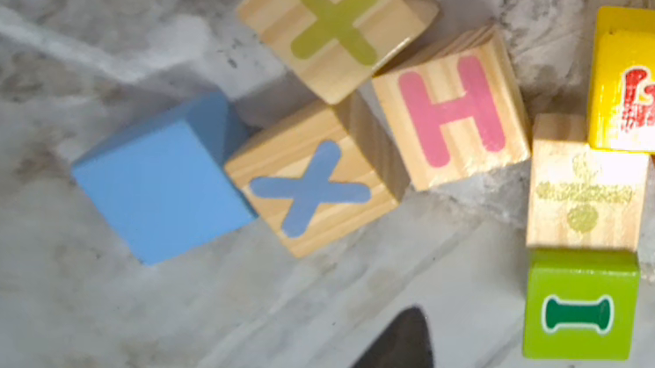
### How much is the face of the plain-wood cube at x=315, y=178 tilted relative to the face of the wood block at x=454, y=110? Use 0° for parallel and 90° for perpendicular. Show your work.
Normal (right, down, forward): [-0.30, 0.54, -0.78]
Other normal: [-0.30, 0.53, -0.79]
Result: 1°.

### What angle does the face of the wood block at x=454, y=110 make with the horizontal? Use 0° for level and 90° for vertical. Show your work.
Normal (right, down, forward): [-0.30, 0.53, -0.79]
Up: [-0.31, 0.53, -0.79]
Result: 1°.

